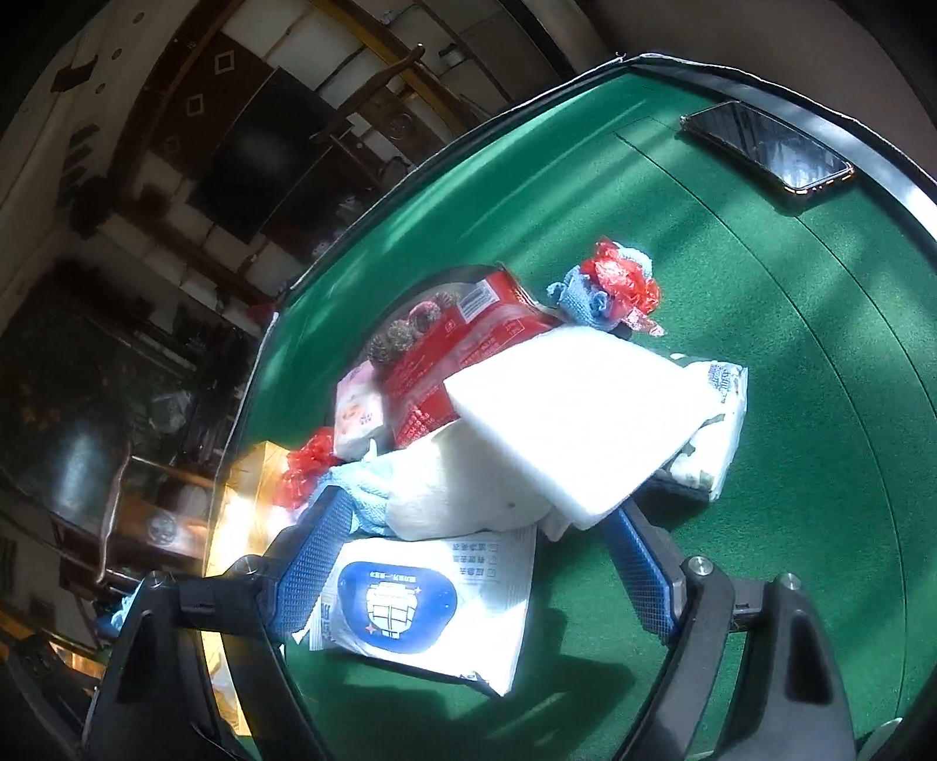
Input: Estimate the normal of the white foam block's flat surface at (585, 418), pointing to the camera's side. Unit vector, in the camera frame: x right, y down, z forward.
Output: x=-0.26, y=-0.76, z=-0.59
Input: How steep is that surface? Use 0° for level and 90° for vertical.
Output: 26 deg
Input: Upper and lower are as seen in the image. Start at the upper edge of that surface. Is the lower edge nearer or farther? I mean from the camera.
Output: nearer
